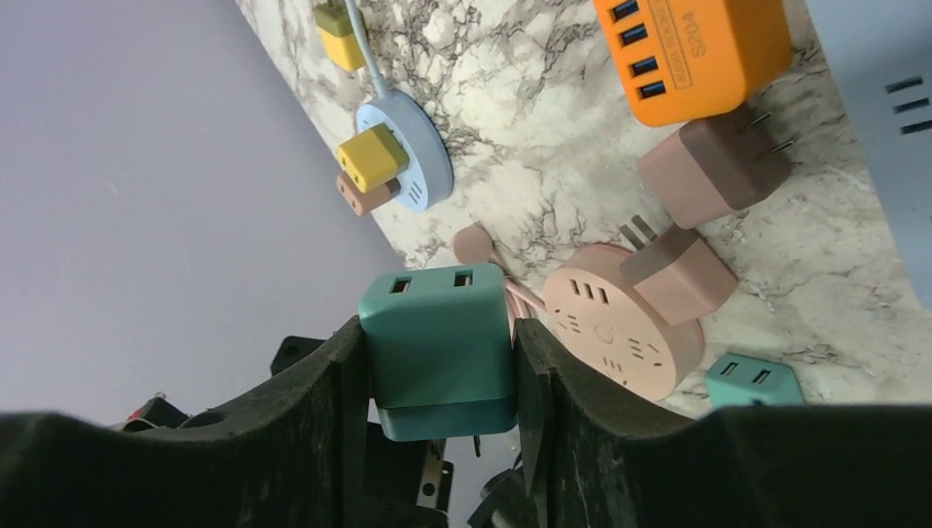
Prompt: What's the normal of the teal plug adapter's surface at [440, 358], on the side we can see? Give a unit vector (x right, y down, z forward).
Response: (0.00, 0.25, -0.97)

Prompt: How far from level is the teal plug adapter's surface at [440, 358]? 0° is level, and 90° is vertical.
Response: 60 deg.

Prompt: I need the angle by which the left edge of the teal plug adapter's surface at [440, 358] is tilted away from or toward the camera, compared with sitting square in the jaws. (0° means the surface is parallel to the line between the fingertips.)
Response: Away from the camera by 1 deg.

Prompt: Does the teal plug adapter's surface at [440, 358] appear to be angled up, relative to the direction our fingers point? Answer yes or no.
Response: Yes.

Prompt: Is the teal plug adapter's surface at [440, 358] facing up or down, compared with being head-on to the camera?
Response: Down.

